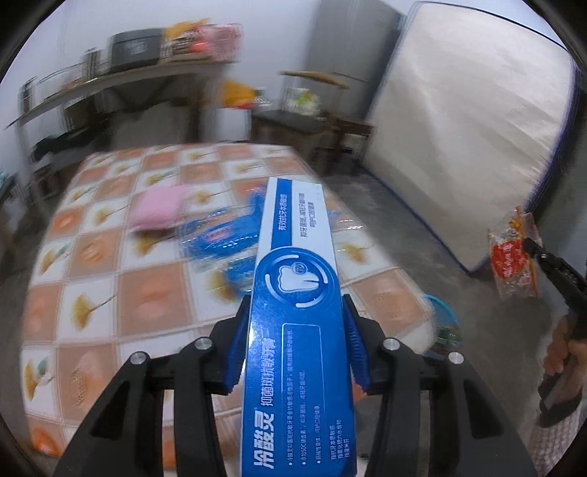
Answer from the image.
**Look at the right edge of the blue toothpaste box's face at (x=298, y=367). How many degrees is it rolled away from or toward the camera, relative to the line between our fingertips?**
away from the camera by 6 degrees

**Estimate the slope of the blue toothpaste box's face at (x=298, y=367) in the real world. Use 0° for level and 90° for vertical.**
3 degrees

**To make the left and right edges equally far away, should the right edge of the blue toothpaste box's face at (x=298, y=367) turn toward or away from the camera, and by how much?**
turn it toward the camera by 8 degrees

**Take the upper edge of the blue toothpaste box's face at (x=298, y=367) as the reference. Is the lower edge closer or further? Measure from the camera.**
closer

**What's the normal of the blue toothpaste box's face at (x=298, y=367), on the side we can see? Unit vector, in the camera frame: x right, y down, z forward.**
x=0.12, y=-0.74, z=-0.66

